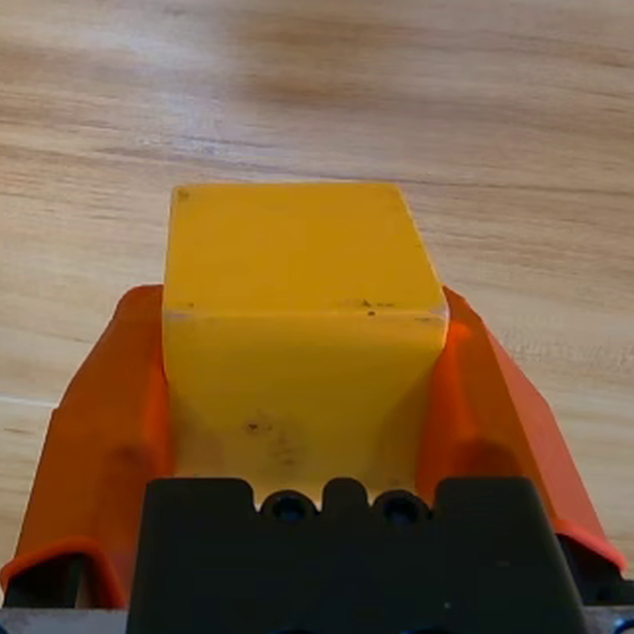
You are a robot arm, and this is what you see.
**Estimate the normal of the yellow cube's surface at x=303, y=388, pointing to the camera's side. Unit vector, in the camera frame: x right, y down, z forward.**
(0.10, 0.58, -0.81)

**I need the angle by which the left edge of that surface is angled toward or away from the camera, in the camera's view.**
Toward the camera by 6 deg.

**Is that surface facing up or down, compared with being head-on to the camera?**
Down.

